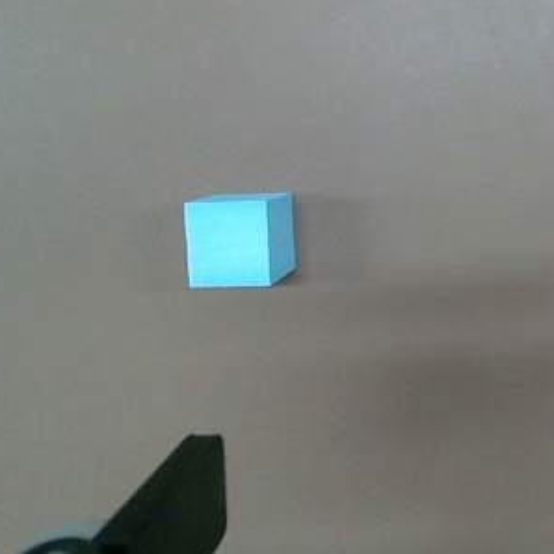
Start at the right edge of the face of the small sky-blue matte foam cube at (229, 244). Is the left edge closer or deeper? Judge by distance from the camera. Deeper.
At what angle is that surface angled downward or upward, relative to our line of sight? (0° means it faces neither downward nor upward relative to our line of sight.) 10 degrees downward.
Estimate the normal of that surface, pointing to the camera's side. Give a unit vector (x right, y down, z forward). x=-0.30, y=0.20, z=-0.93
